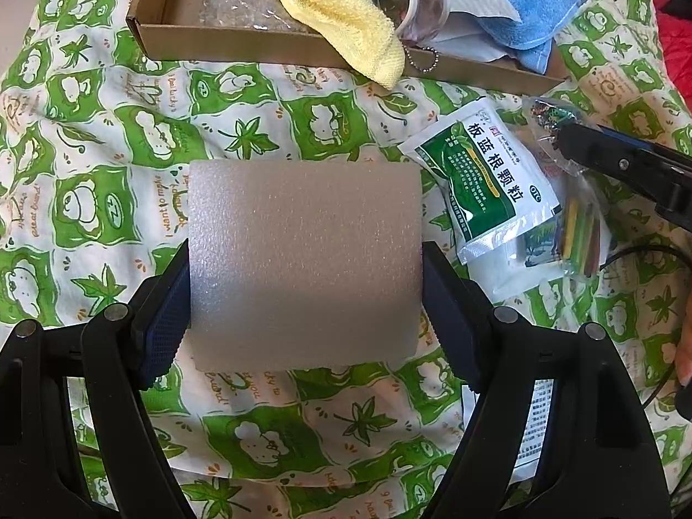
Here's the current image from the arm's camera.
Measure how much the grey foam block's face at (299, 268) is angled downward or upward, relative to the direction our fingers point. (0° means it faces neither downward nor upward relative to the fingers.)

23 degrees upward

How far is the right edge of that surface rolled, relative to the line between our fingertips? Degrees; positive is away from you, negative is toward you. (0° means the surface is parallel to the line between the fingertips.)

7

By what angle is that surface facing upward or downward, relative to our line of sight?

10 degrees downward

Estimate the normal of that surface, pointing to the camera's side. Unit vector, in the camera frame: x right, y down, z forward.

(0.25, 0.15, -0.96)

